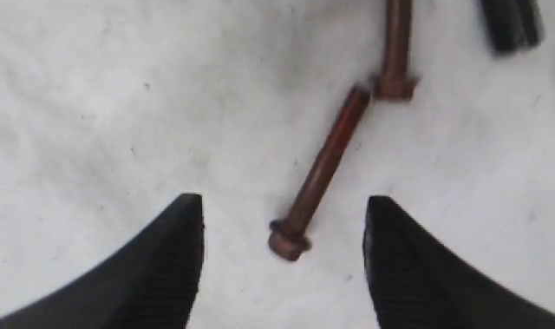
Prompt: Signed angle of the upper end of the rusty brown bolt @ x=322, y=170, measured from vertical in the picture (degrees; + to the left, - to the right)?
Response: -26

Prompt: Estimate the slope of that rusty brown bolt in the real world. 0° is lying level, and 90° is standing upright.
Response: 2 degrees

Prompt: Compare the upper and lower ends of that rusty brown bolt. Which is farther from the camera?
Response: The lower end

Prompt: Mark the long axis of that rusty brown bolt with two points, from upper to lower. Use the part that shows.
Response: x=364, y=88 and x=280, y=256

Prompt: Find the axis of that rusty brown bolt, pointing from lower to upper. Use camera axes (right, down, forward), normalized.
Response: (0.43, -0.88, -0.20)

